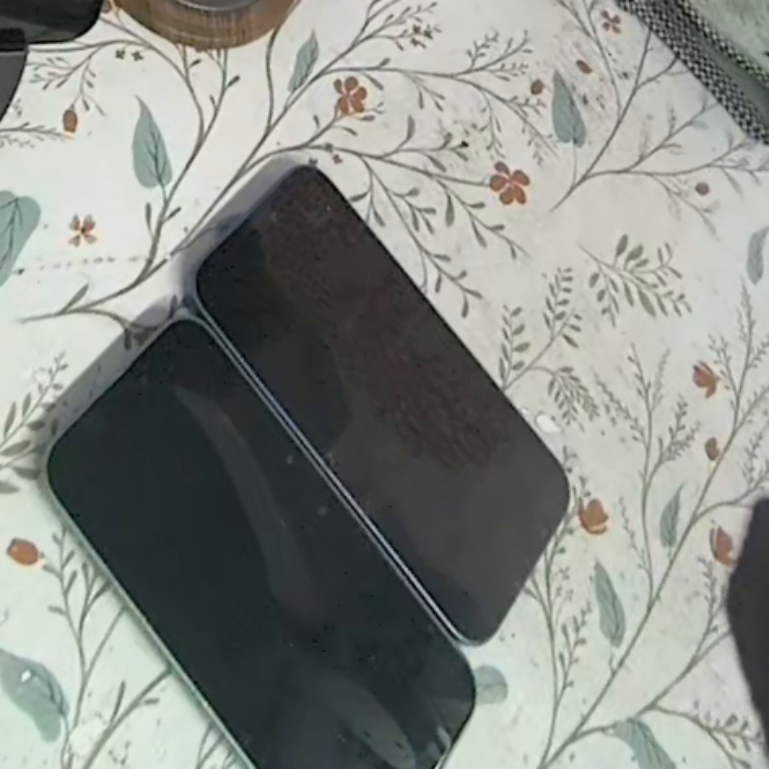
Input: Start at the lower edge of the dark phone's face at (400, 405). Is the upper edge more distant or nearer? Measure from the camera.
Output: More distant.
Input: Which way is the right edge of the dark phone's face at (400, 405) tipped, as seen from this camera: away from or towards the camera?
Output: Away.
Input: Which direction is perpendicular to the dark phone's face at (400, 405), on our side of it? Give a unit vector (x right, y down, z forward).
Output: (0.45, -0.17, -0.88)
